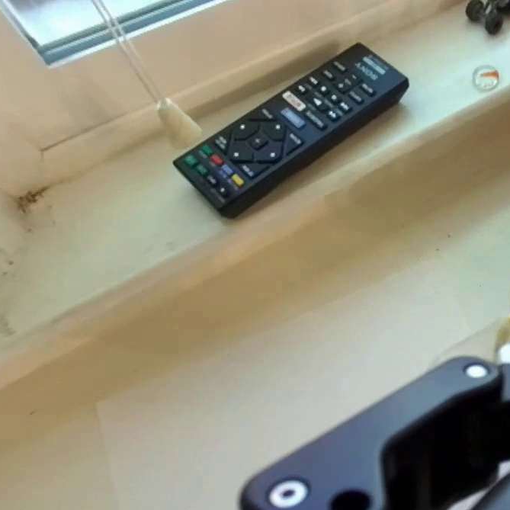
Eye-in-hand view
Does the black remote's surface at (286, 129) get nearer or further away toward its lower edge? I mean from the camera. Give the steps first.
Normal (right, down, forward): (-0.29, -0.48, -0.83)
Result: Nearer.

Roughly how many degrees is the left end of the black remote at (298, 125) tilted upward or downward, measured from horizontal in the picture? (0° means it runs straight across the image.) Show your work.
Ends: left (198, 194); right (395, 58)
Result: 35 degrees downward.

